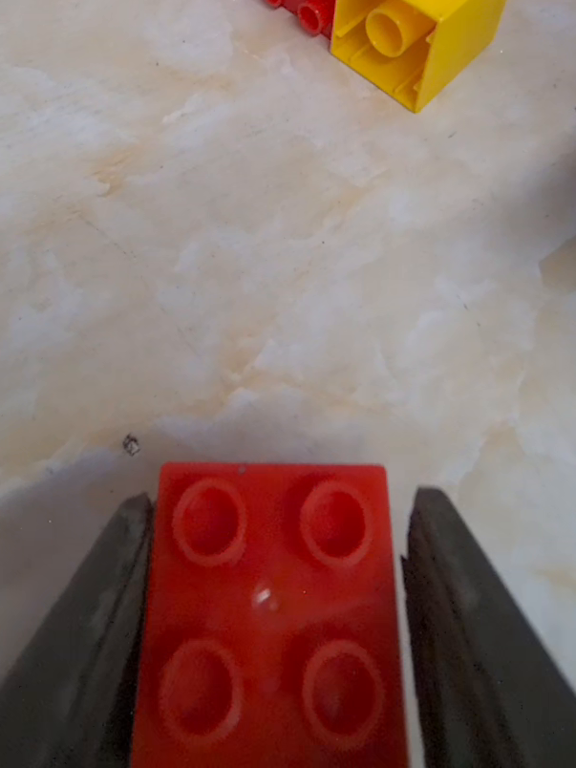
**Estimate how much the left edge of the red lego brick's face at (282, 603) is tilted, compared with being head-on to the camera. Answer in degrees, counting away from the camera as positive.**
-2

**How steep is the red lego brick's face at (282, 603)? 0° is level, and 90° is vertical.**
2 deg

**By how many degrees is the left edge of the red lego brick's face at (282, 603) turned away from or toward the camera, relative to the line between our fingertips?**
2 deg toward the camera

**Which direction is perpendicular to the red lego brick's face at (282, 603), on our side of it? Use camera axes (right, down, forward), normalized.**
(0.05, -0.36, -0.93)

